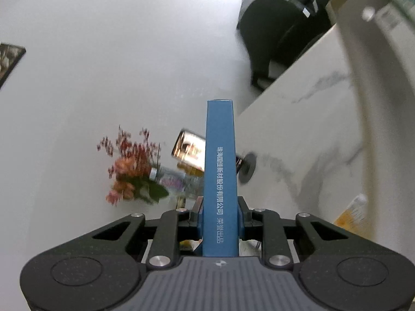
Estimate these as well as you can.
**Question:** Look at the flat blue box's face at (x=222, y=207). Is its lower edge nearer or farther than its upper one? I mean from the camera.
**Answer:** nearer

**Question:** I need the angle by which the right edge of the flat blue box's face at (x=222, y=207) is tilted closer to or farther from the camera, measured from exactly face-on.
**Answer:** 4 degrees closer

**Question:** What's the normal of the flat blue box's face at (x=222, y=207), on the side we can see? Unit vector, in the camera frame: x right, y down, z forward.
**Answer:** [-0.12, -0.54, -0.83]

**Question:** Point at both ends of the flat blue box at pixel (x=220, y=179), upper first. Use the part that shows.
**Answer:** (x=219, y=99) and (x=222, y=257)

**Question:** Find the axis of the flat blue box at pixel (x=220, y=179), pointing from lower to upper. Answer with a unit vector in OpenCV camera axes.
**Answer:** [0.02, -0.85, 0.52]

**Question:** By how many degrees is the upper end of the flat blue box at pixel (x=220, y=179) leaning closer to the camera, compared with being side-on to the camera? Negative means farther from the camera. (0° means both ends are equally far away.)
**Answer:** -30

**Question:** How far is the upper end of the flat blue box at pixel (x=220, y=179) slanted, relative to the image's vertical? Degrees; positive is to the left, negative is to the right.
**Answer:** 1

